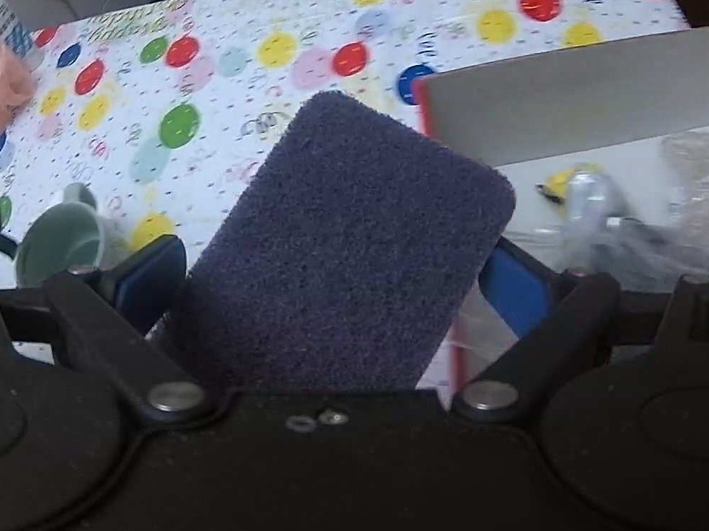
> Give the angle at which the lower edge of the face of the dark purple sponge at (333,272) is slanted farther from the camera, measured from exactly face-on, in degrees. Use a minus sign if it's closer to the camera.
-4
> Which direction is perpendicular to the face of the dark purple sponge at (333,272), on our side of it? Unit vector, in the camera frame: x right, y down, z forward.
[0.01, -0.08, -1.00]
